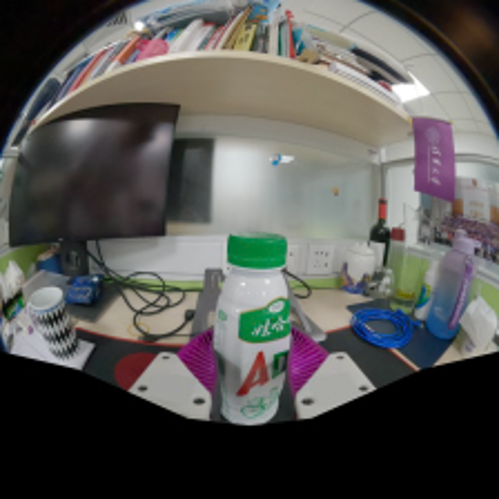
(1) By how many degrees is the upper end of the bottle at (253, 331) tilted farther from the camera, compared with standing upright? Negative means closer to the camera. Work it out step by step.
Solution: Ends: upper (255, 232); lower (249, 424)
Axis, lower to upper (right, down, forward): [0.02, -1.00, -0.02]
Up: [0.04, -0.98, -0.19]
Result: 10
